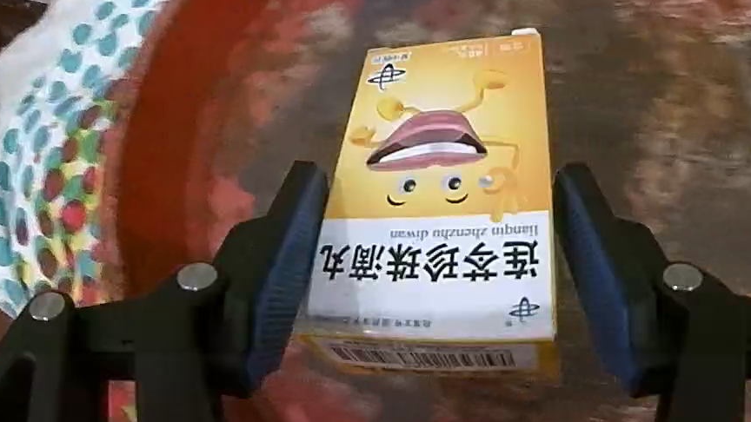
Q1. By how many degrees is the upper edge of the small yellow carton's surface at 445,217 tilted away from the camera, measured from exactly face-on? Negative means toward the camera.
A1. 25

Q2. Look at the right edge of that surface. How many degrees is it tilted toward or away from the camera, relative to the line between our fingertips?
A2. 11° toward

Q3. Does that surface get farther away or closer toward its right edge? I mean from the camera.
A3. Closer

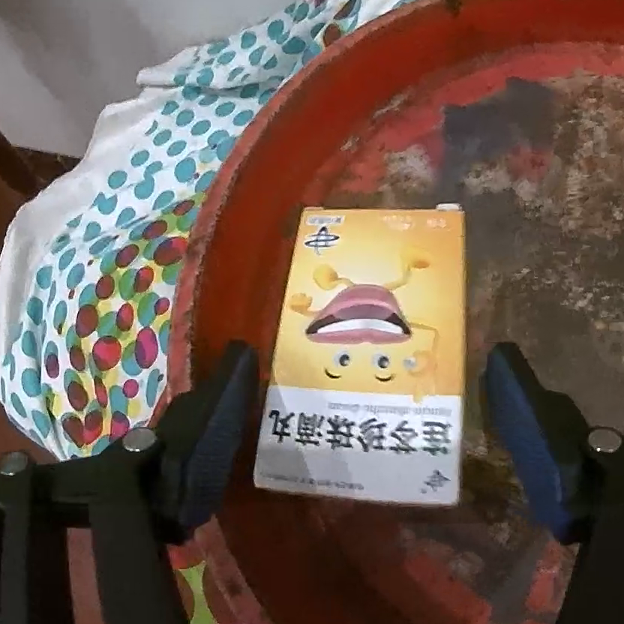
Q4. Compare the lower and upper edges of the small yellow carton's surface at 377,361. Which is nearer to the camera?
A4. Lower

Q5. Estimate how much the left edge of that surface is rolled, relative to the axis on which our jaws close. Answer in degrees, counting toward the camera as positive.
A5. -7

